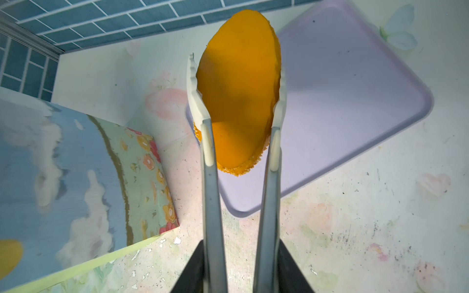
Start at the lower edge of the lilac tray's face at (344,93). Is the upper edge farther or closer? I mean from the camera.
farther
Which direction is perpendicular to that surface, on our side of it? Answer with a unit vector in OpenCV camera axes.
[-0.27, -0.17, -0.95]
